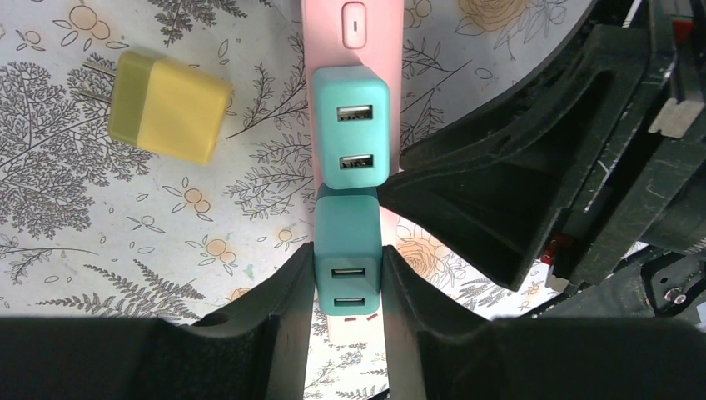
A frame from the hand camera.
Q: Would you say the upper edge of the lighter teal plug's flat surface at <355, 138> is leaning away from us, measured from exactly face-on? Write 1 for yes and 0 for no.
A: 0
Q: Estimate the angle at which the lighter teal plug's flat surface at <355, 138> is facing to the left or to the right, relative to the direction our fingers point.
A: 9° right
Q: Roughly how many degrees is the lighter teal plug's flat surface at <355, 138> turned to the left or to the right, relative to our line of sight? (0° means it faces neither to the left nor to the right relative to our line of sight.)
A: 9° right
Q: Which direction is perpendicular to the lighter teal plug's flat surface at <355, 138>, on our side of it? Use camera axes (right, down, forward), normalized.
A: [0.14, 0.43, -0.89]
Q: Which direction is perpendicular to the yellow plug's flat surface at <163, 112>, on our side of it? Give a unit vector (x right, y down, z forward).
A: [0.19, 0.45, -0.87]
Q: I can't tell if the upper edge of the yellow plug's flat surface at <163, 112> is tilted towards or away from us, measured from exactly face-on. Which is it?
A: Towards
